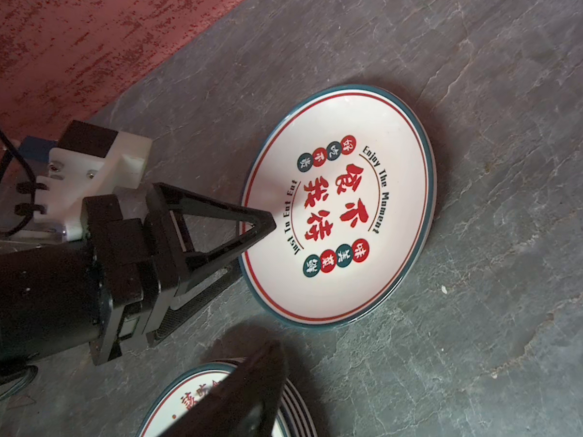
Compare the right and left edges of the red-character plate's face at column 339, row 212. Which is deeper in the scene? the left edge
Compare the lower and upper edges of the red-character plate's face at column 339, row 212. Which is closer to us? the lower edge
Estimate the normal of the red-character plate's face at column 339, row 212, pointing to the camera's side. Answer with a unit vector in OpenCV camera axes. [-0.68, -0.19, -0.70]
